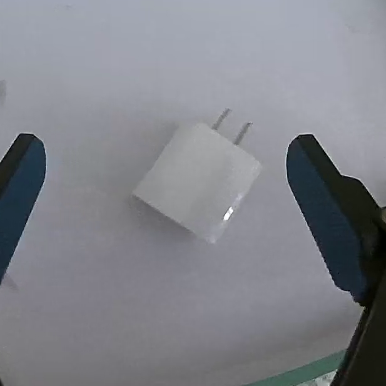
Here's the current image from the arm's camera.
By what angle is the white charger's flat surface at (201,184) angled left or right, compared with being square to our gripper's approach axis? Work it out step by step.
Normal (right, down, forward): (0.22, 0.05, -0.97)
Fingers: (-0.08, -0.62, 0.78)
Result: right by 9 deg
